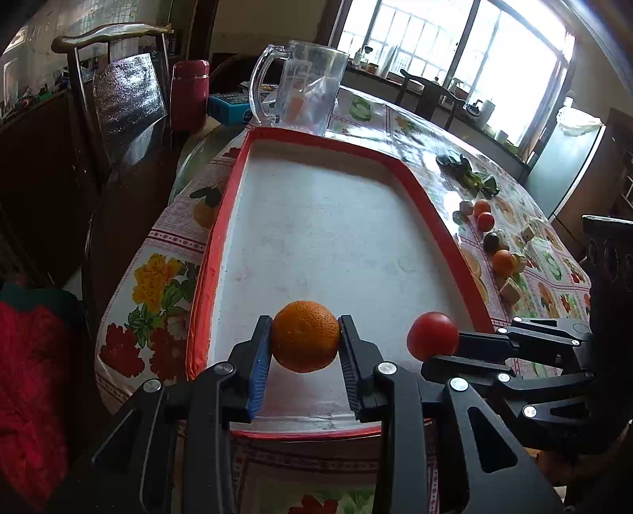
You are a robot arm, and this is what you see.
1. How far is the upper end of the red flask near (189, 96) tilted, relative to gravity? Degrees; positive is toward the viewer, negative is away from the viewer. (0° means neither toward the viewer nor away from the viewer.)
-8
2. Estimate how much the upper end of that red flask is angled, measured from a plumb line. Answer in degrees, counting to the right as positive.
2
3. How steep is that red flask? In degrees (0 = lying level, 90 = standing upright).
82 deg
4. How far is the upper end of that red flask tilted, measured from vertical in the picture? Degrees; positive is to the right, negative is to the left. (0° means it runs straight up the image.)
5
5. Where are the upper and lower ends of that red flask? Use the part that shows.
(193, 59) and (187, 134)
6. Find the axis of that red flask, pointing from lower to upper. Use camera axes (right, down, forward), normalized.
x=0.24, y=-0.72, z=-0.65
